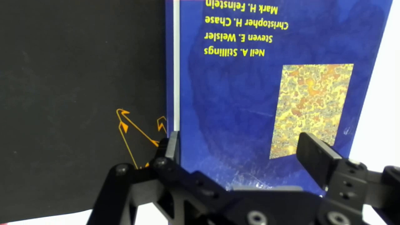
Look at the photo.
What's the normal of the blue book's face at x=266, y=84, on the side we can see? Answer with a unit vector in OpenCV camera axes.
[0.37, 0.30, -0.88]
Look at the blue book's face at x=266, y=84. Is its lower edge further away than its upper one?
Yes
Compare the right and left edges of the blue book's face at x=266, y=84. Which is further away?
Right
